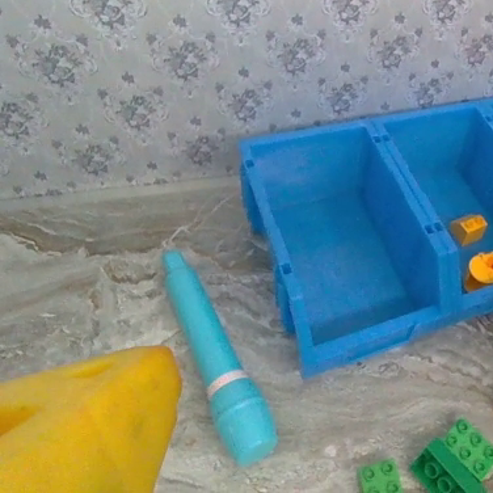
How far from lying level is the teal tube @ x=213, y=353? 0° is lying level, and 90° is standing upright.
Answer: 6°.
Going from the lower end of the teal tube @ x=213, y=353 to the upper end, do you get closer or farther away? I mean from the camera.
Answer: Farther away.
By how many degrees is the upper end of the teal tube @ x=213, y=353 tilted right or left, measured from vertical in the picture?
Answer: Left by 24°.
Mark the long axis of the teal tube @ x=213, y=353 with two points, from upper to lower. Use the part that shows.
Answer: x=169, y=250 and x=260, y=459
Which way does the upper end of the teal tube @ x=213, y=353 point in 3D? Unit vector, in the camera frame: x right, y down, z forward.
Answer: x=-0.37, y=-0.67, z=0.64
